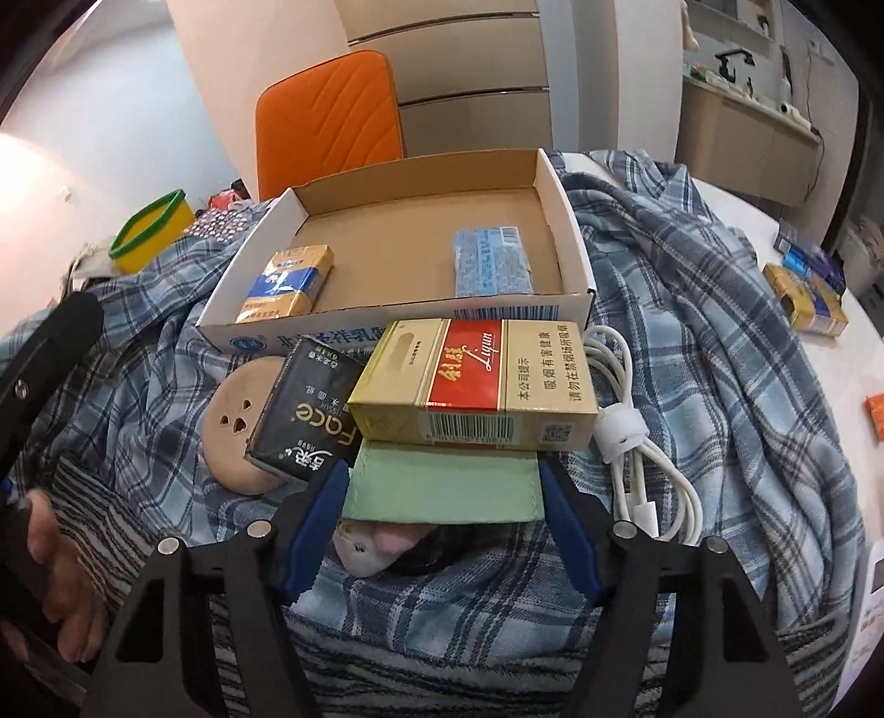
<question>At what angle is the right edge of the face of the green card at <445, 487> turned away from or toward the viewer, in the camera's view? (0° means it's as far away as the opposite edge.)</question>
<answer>8 degrees toward</answer>
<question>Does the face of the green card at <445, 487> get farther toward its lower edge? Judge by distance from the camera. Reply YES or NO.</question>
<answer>NO</answer>
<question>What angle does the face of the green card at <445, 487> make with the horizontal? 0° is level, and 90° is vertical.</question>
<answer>13 degrees</answer>
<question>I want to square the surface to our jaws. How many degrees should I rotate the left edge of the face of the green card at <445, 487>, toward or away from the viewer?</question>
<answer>turn it 8 degrees toward the viewer</answer>
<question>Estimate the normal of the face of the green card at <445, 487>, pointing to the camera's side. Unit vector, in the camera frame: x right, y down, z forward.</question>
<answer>[-0.13, -0.74, -0.66]</answer>
